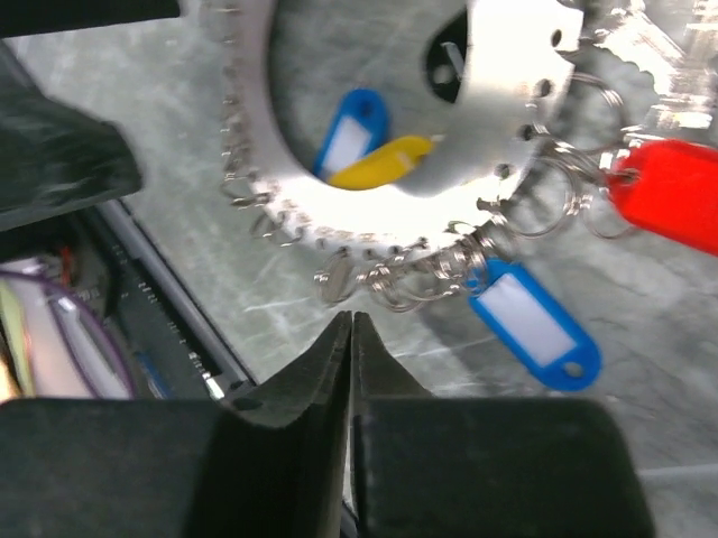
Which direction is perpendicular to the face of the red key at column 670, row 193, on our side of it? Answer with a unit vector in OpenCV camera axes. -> x=-0.59, y=0.23, z=-0.78
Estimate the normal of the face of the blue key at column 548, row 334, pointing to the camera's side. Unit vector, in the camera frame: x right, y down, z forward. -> x=-0.63, y=0.22, z=-0.75
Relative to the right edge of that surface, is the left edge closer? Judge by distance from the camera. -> no
